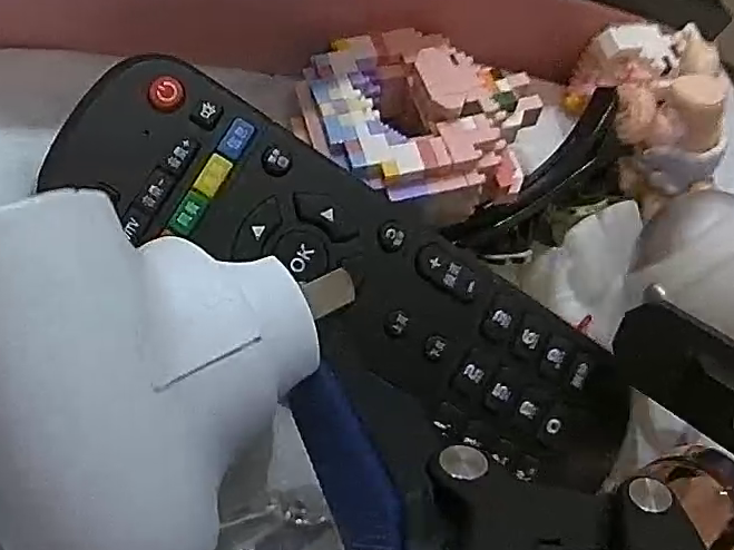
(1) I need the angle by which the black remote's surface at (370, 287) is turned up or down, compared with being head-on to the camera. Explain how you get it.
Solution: Normal (right, down, forward): x=0.35, y=-0.07, z=-0.93
Result: 3 degrees up
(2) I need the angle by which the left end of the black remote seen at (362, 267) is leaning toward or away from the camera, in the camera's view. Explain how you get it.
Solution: Ends: left (94, 79); right (618, 458)
Axis, right to left (right, down, forward): x=-0.79, y=-0.56, z=-0.25
Result: 18 degrees toward
